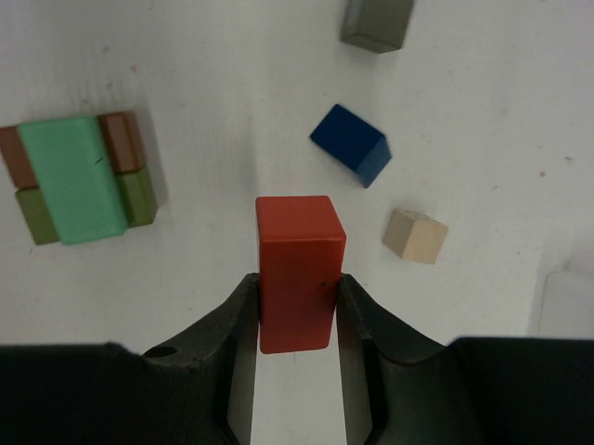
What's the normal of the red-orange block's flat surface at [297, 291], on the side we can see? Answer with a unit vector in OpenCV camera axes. [0.15, 0.51, -0.85]
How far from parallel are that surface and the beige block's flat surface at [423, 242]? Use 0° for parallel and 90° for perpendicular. 14 deg
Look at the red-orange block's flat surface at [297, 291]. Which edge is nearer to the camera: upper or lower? the upper edge
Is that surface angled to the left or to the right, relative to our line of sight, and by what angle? 12 deg to the right
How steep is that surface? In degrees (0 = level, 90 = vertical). 13 deg
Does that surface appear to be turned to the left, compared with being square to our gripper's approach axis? no
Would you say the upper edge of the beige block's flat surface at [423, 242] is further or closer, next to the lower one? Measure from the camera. closer
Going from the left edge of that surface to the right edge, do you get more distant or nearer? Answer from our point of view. more distant
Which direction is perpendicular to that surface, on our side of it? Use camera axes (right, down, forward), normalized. [0.25, 0.29, -0.92]
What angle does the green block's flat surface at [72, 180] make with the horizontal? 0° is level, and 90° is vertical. 1 deg
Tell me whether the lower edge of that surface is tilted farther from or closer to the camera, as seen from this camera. farther from the camera
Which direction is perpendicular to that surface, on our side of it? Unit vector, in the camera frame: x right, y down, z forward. [0.26, 0.31, -0.91]
